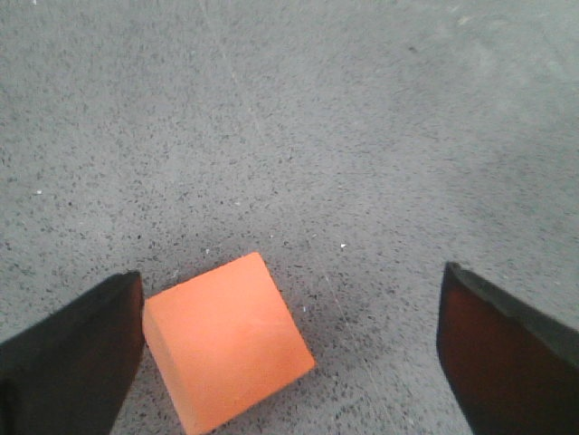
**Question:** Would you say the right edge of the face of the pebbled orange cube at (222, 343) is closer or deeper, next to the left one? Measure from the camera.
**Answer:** Deeper

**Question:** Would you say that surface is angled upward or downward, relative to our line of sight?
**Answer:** Up

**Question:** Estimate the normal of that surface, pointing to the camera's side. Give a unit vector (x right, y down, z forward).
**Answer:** (0.32, -0.46, -0.83)

